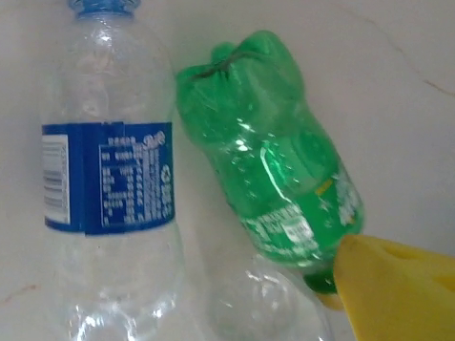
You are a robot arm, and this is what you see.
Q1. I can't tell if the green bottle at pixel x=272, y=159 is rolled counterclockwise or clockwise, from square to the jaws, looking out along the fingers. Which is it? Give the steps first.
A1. Ends: upper x=216, y=46; lower x=338, y=291
Axis, lower to upper (right, down, forward): x=-0.42, y=-0.83, z=-0.37
Fingers: x=-0.17, y=-0.56, z=0.81
Result: counterclockwise

